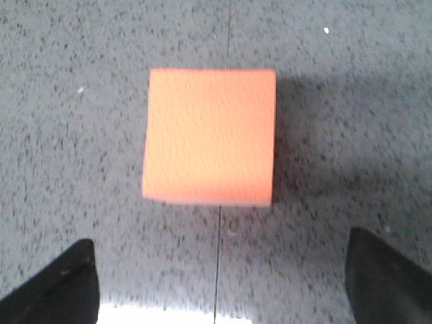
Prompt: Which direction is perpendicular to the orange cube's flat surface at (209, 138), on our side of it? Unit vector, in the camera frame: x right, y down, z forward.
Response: [-0.11, -0.18, -0.98]

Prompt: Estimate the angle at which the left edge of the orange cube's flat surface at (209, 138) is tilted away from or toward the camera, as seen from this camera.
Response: away from the camera by 7 degrees

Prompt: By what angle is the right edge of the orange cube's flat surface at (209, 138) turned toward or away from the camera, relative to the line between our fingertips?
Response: toward the camera by 5 degrees

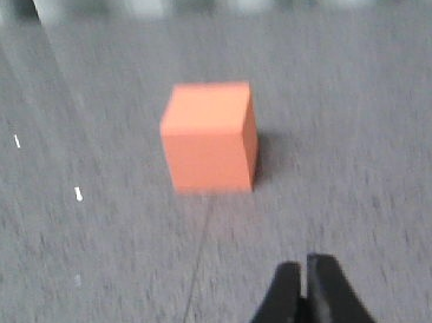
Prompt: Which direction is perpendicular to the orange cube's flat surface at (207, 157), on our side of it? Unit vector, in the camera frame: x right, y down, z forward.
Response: [-0.14, 0.64, -0.76]

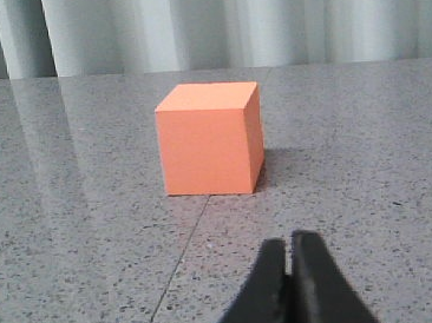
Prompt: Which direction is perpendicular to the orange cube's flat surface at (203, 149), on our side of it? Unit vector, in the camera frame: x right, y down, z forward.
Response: [-0.20, 0.39, -0.90]

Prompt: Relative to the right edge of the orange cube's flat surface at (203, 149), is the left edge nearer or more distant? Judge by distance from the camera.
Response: more distant

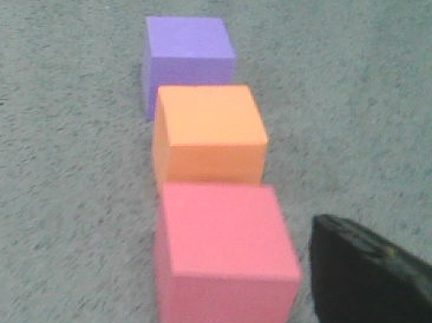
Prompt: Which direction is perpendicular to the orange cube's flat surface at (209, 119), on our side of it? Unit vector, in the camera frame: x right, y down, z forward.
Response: [0.14, -0.74, -0.66]

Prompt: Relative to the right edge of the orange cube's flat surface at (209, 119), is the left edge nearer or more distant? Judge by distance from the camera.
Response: nearer

